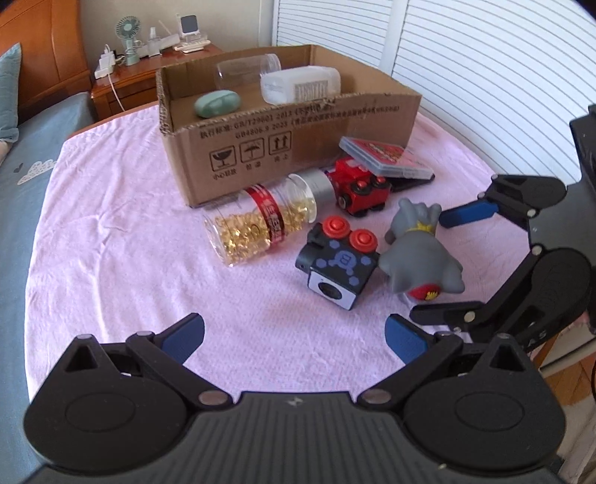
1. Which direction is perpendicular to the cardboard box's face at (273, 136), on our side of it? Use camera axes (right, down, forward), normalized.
[0.45, 0.72, -0.52]
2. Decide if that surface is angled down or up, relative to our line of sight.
down
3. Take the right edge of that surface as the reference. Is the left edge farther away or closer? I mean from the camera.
closer
